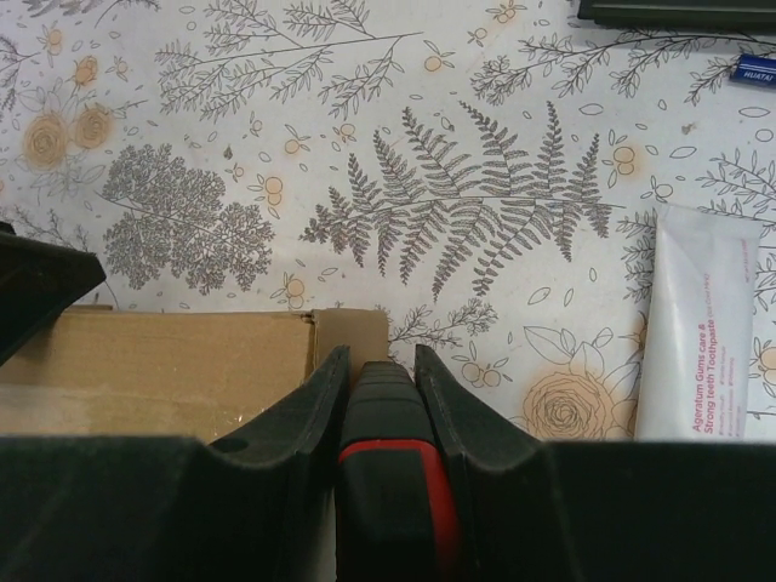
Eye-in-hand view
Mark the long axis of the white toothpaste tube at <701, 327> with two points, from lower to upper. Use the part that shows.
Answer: <691, 451> and <710, 204>
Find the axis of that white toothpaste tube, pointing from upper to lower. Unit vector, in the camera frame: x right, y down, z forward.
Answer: x=-0.16, y=0.98, z=-0.14
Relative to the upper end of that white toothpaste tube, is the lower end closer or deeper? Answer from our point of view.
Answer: Closer
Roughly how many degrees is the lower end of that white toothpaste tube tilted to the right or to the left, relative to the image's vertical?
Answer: To the left by 4°
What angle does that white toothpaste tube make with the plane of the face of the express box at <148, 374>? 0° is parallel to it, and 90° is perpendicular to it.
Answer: 5°
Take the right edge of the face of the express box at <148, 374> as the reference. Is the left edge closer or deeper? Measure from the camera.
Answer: Deeper
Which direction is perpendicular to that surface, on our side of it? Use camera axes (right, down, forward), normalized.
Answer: x=-0.26, y=-0.09, z=-0.96
